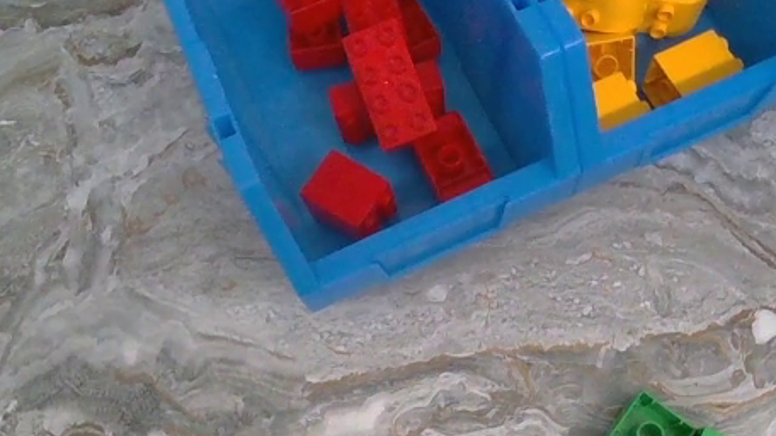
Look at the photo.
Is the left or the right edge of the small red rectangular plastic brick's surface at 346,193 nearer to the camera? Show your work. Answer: Normal (right, down, forward): x=-0.18, y=-0.33, z=-0.93
Result: Right
